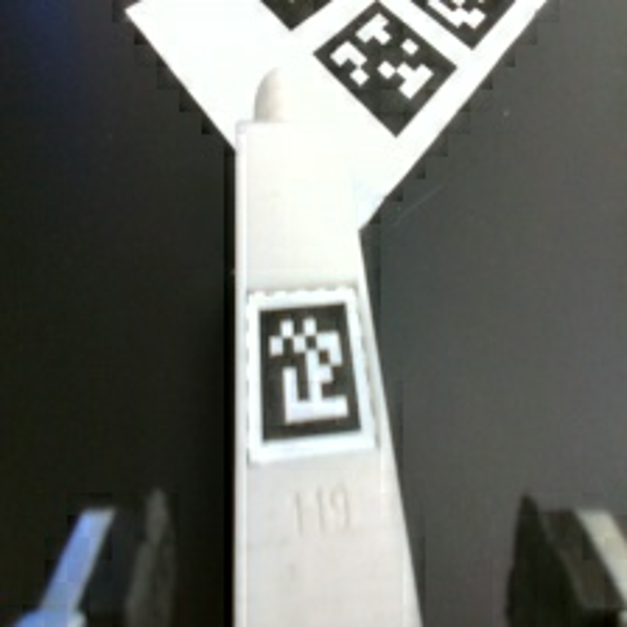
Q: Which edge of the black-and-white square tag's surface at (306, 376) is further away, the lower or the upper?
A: Upper.
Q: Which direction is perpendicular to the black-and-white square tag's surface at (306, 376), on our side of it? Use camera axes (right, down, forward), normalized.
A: [0.06, -0.69, -0.72]
